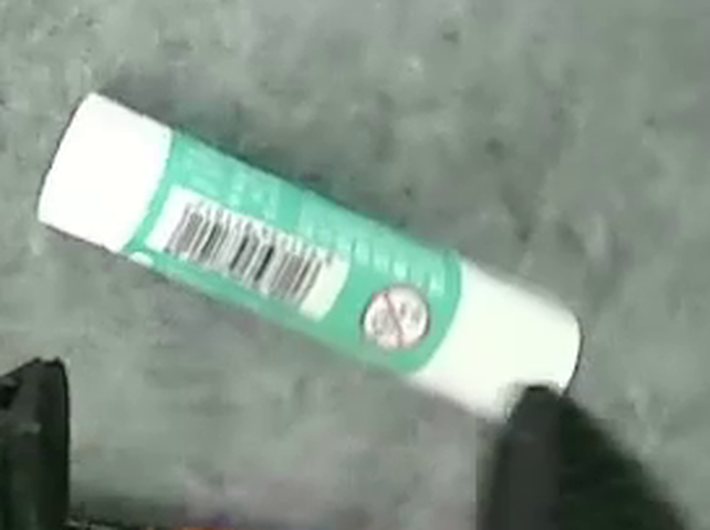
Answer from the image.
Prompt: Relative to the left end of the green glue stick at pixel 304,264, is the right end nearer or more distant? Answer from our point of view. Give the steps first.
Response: Ends: right 566,386; left 58,149
Axis, left to right (right, down, forward): (0.85, 0.40, 0.34)
Result: more distant

